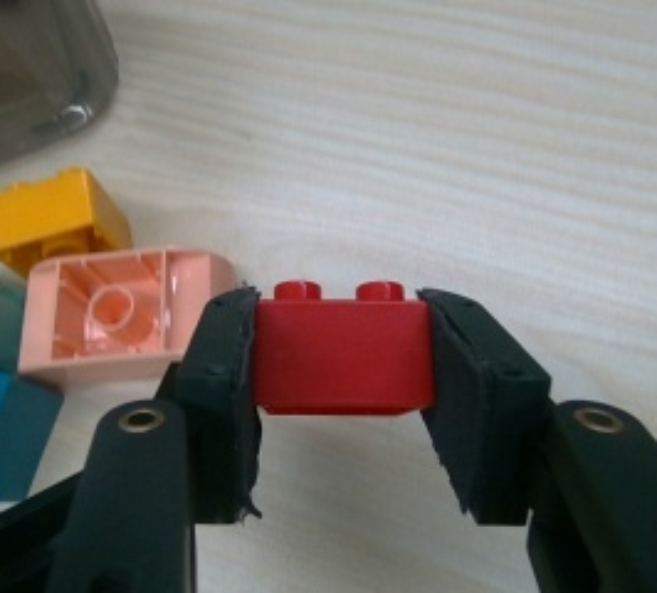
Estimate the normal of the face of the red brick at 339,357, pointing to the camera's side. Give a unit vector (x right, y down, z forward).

[0.09, -0.27, -0.96]

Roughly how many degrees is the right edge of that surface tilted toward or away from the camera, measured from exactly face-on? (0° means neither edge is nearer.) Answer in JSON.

{"direction": "away", "degrees": 6}

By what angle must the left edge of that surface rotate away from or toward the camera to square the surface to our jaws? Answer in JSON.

{"turn": "away", "degrees": 1}

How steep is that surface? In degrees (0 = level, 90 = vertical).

8 degrees

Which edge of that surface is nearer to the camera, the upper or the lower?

lower

